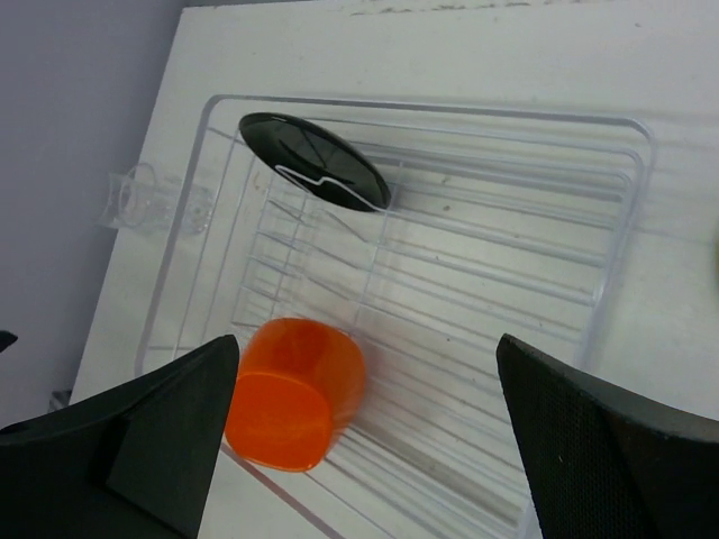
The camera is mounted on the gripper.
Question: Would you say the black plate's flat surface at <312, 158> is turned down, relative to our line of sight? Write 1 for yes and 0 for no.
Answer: 1

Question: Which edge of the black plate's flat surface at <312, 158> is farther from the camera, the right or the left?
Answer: the left edge

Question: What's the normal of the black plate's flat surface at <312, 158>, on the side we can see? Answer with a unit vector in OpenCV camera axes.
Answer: x=-0.43, y=0.86, z=-0.27

